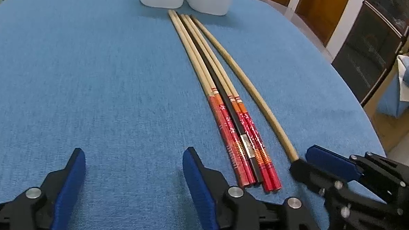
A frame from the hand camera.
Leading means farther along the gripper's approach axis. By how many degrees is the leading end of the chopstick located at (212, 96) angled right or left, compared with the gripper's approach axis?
Left by 7°.

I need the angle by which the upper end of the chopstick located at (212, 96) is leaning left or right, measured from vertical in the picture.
Left by 23°.

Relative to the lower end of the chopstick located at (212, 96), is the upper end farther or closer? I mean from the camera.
Farther.

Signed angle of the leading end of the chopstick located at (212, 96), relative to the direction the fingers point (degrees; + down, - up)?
-34

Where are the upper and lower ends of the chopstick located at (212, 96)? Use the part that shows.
(169, 10) and (244, 186)

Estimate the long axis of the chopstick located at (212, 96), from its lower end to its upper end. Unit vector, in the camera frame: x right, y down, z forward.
(-0.30, -0.81, 0.50)

